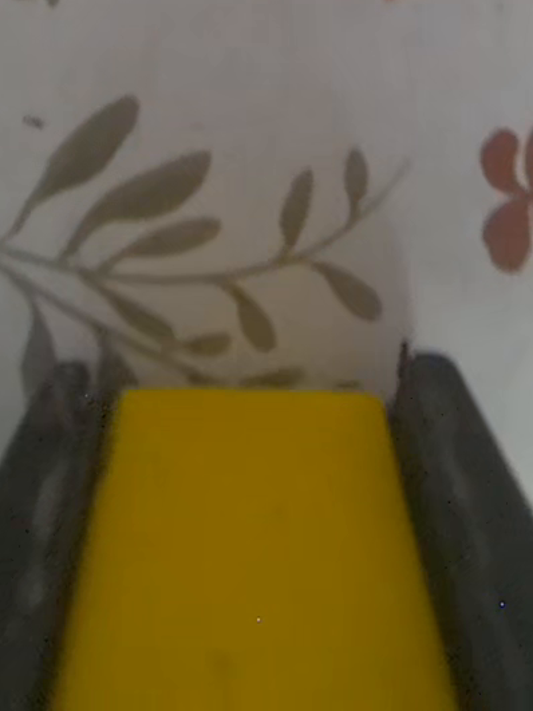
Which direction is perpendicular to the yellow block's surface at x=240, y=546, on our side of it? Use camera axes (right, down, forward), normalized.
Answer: x=0.02, y=-0.76, z=-0.65
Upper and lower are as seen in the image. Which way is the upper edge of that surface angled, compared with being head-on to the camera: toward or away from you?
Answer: Away from me.
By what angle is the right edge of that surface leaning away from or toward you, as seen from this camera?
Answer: Away from me by 1°.
